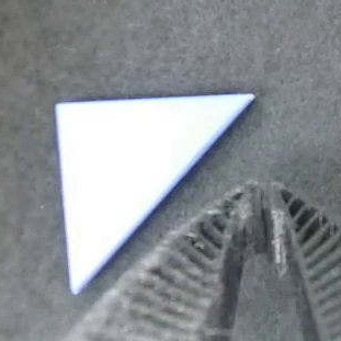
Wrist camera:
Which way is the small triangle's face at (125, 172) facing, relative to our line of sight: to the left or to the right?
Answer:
To the left.
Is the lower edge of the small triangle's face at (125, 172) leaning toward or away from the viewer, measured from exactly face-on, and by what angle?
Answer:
4 degrees away from the viewer.
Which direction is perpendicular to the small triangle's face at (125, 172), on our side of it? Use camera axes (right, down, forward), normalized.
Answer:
x=-0.19, y=0.07, z=-0.98
